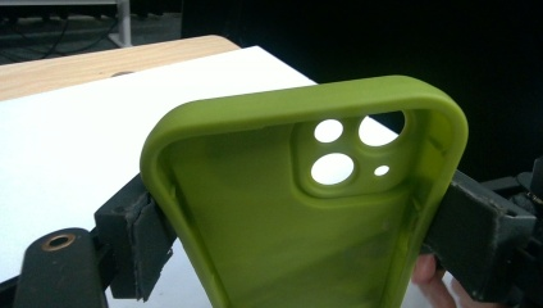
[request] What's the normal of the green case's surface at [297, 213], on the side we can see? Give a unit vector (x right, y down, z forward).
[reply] [0.06, 0.52, -0.85]
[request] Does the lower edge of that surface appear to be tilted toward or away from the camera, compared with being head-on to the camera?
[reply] Away
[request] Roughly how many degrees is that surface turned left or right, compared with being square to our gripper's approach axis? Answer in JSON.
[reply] {"direction": "right", "degrees": 4}
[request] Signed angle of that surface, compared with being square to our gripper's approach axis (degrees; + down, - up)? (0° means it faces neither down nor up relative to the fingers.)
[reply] 13
